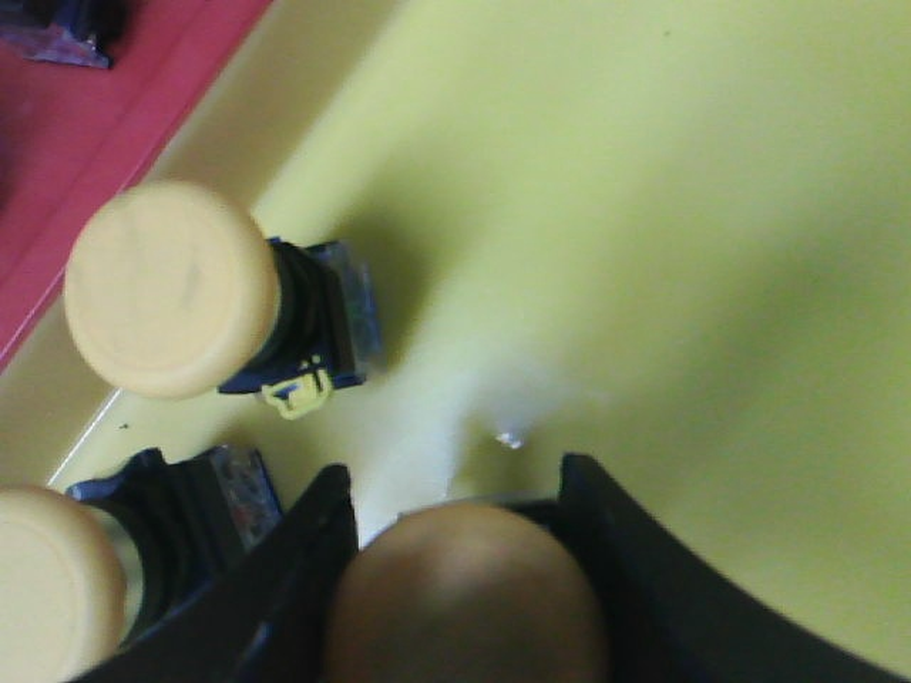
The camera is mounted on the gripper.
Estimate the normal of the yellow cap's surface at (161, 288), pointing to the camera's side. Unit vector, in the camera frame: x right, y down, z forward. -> [-0.16, -0.10, -0.98]
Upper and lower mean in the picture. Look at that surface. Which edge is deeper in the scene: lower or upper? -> The upper edge.
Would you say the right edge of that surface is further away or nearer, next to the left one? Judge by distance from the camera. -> Nearer.
